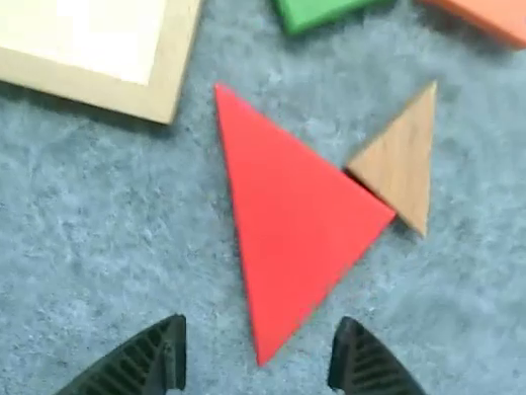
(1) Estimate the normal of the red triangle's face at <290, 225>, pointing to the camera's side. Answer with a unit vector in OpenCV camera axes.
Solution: x=0.01, y=0.14, z=-0.99
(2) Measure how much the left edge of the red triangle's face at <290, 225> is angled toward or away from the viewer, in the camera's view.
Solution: toward by 4 degrees
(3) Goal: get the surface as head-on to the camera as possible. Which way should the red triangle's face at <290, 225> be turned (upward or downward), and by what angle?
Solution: turn it up by 12 degrees
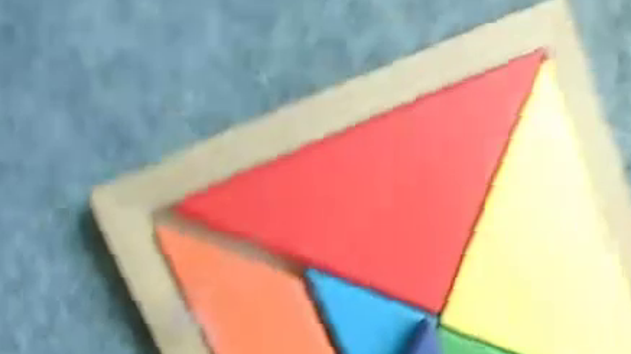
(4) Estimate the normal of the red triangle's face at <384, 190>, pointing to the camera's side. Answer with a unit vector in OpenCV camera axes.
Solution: x=0.04, y=-0.16, z=-0.99
